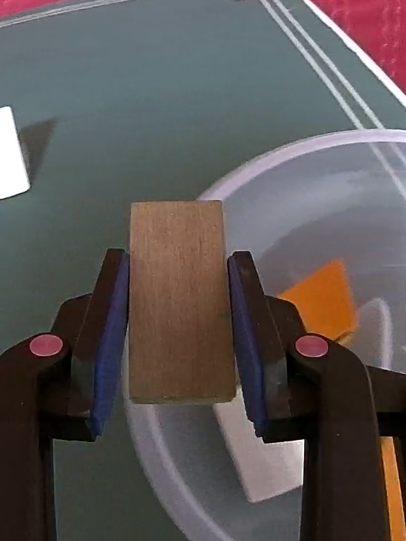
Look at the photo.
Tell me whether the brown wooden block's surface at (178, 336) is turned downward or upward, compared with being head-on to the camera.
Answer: Up.
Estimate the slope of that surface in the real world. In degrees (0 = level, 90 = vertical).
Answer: 17°.
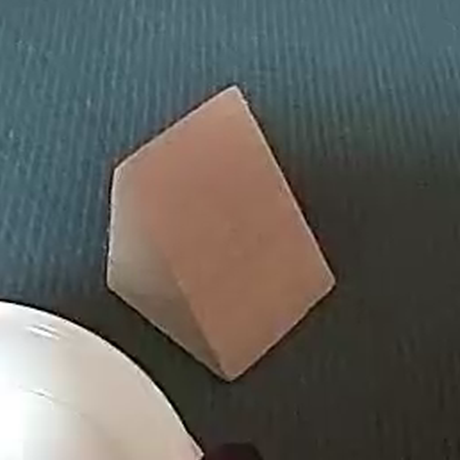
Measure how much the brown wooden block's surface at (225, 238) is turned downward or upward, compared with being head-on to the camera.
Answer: 4° up.
